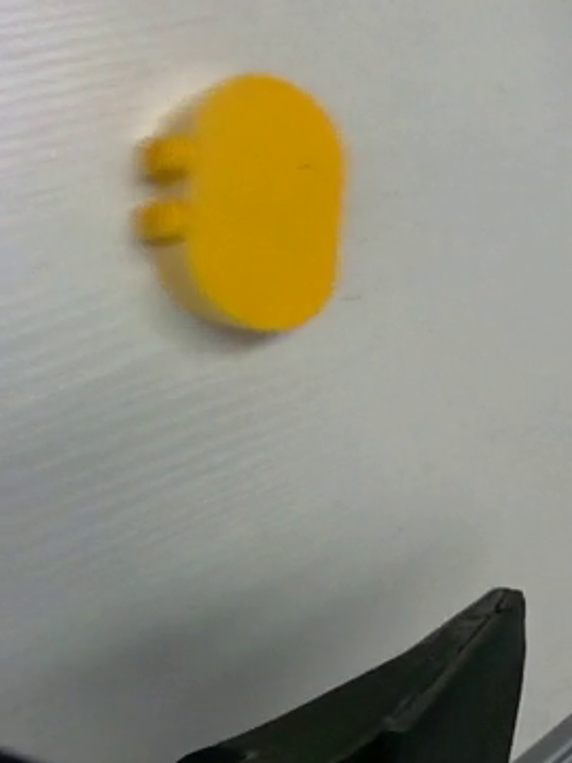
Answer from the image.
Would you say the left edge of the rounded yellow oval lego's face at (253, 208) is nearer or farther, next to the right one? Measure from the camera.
nearer

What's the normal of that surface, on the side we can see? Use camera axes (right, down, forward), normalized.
[0.34, 0.06, -0.94]

